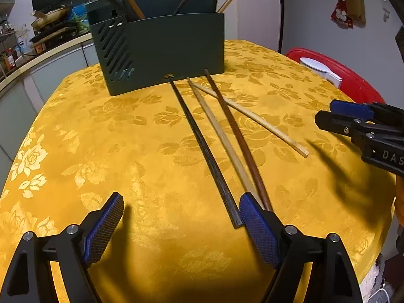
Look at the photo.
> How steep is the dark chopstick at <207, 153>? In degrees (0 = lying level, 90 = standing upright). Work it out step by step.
Ends: upper <170, 80>; lower <239, 227>
Axis, lower to upper (right, down, forward): (-0.32, -0.70, 0.64)
Up: (0.00, -0.68, -0.74)
Result: 0 degrees
